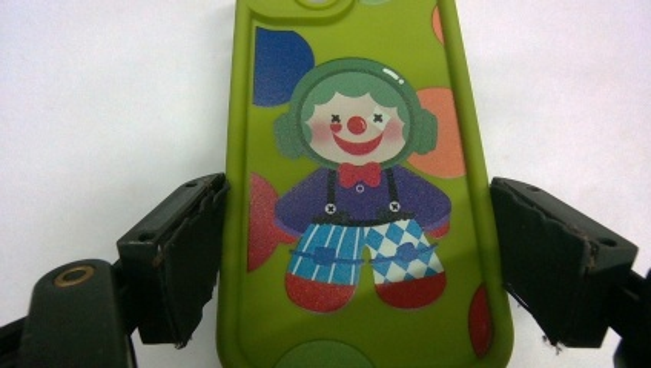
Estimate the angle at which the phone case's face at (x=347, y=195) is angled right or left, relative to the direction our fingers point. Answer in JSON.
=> {"direction": "right", "degrees": 2}
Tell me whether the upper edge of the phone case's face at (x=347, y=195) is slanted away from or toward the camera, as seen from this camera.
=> away
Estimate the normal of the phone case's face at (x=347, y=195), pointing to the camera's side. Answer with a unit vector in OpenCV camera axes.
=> [0.02, -0.28, -0.96]
